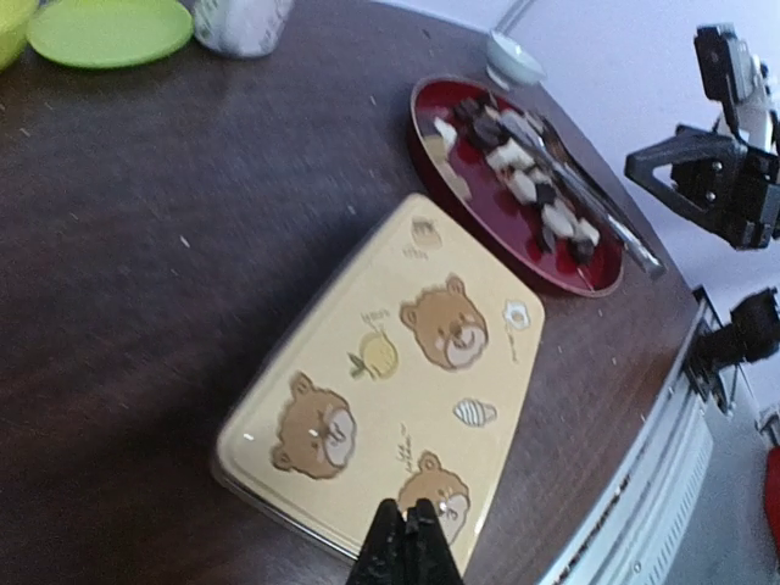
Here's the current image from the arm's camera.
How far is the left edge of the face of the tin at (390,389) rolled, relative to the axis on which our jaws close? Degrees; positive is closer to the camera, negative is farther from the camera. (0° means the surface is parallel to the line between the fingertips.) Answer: 29
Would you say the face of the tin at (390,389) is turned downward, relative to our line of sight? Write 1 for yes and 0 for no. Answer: 0
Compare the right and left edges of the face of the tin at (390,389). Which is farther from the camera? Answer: The right edge.
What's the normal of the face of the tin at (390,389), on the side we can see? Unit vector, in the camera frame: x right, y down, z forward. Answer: [0.46, -0.48, -0.75]
